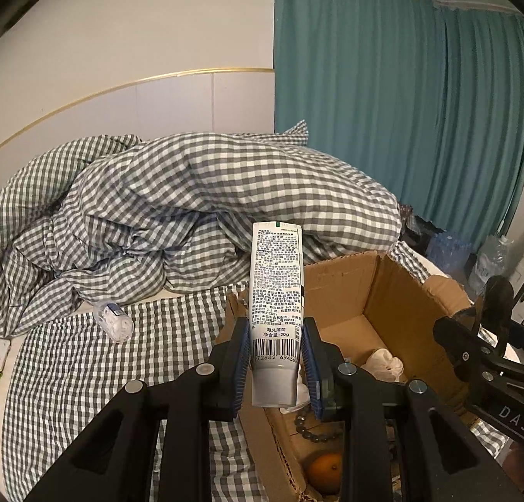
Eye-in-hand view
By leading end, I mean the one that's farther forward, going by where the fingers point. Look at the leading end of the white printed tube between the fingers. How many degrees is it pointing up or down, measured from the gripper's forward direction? up by 44°
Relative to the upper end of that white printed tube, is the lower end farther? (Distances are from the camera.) no
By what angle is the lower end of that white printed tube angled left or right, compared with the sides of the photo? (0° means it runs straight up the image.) left by 1°
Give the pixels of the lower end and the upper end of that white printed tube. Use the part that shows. x=274, y=407 and x=276, y=222
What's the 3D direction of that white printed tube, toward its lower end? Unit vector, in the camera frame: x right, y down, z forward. x=-0.04, y=0.83, z=-0.56
